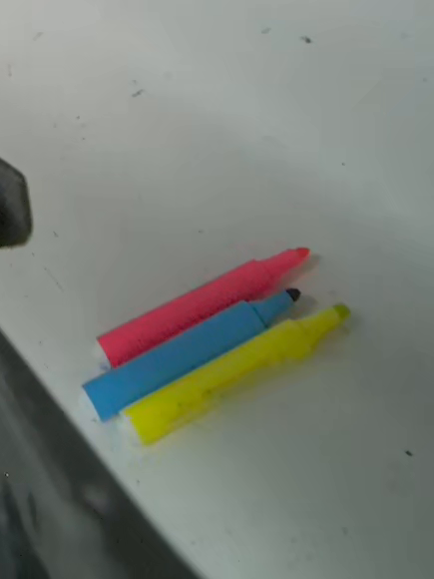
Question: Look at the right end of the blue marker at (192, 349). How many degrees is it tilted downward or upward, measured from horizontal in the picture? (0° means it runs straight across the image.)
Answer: 28° up

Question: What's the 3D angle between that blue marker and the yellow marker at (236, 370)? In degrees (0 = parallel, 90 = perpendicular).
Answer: 1°

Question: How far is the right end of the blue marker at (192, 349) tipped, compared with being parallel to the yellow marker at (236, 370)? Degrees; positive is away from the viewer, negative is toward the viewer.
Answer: 0

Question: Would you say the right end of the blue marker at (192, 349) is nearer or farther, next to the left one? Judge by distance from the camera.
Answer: farther

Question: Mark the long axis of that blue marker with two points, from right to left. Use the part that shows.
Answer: (299, 292) and (91, 402)

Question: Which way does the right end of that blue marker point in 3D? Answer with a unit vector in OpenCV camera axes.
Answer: (0.81, -0.51, 0.29)

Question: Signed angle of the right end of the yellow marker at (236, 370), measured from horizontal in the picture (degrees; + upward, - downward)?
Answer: 29

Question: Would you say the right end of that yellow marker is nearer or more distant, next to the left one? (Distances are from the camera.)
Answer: more distant

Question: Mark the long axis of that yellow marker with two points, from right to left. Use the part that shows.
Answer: (348, 309) and (131, 428)

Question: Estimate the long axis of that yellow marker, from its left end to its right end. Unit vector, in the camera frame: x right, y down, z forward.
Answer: (0.81, -0.52, 0.29)

